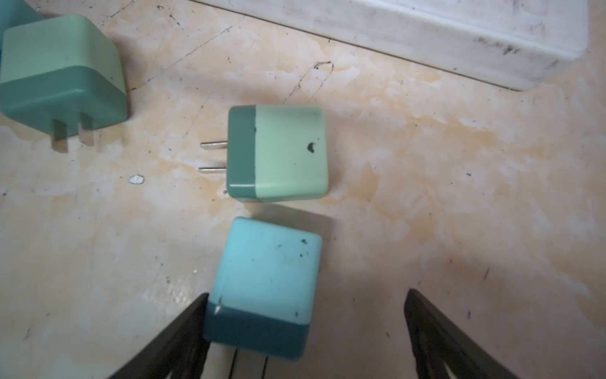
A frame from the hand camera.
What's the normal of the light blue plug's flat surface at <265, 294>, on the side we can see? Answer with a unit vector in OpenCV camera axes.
[0.01, -0.25, -0.97]
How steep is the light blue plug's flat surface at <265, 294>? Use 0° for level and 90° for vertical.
4°.
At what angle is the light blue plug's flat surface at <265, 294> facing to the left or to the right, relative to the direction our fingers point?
1° to the right.
